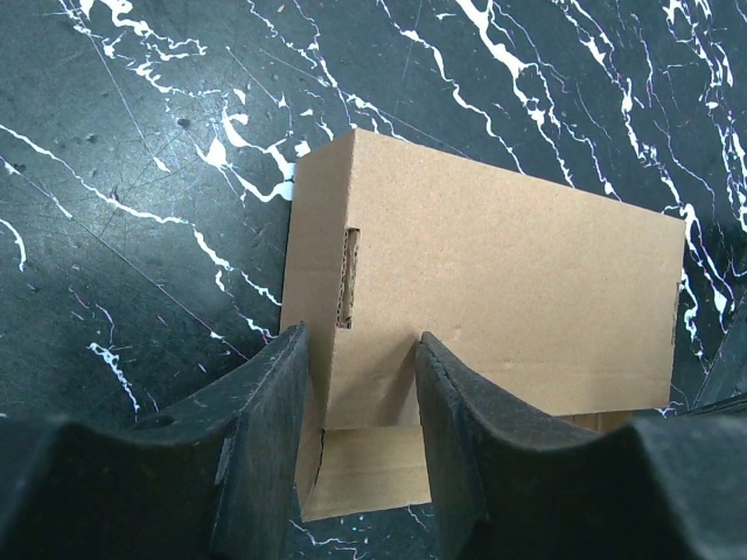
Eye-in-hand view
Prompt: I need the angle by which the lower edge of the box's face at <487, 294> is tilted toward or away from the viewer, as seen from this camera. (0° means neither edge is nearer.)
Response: away by 7 degrees

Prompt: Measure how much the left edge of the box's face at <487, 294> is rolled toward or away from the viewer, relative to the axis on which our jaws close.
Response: toward by 28 degrees

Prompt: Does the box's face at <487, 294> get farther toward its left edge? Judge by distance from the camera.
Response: nope

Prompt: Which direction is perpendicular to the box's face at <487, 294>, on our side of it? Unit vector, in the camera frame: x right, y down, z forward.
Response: (0.48, 0.06, -0.87)

